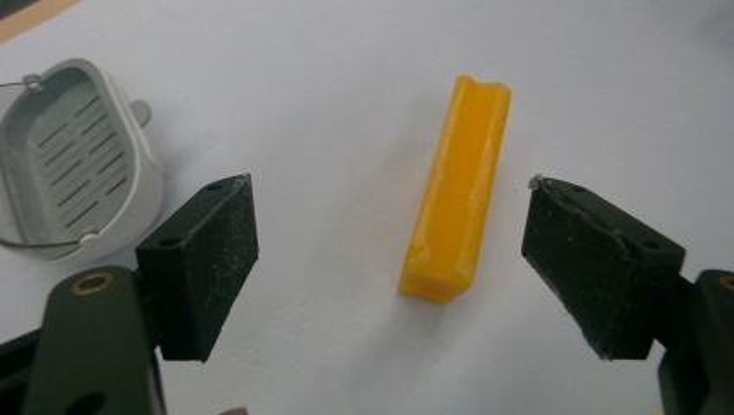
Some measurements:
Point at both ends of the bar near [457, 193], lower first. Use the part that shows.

[426, 301] and [488, 79]

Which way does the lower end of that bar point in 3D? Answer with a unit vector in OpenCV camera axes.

(-0.32, 0.88, -0.34)

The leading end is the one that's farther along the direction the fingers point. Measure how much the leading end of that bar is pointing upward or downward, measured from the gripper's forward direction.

51° up

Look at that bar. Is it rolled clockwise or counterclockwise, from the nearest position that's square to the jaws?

CW

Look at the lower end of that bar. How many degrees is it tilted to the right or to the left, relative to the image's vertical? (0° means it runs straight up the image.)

16° left

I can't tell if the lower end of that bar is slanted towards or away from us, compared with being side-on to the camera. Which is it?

towards

